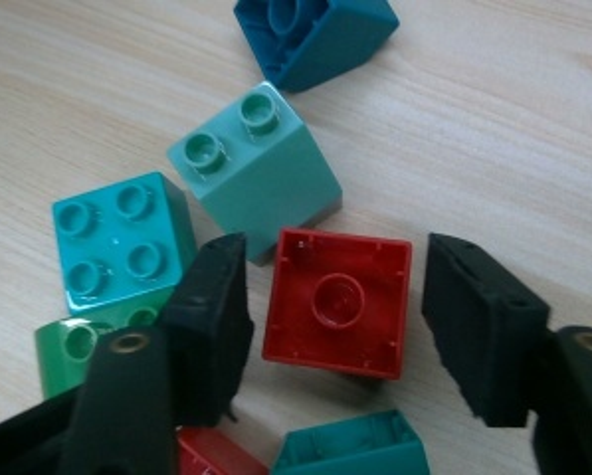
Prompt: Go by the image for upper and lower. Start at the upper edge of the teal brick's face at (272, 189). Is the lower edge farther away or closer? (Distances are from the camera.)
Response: farther away

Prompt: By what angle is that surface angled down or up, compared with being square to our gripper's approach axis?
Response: 12° down

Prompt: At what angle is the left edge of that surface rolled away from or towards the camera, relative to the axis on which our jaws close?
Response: 20° towards the camera

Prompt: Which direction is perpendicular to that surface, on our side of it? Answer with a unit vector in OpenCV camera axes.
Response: [0.34, 0.47, -0.82]

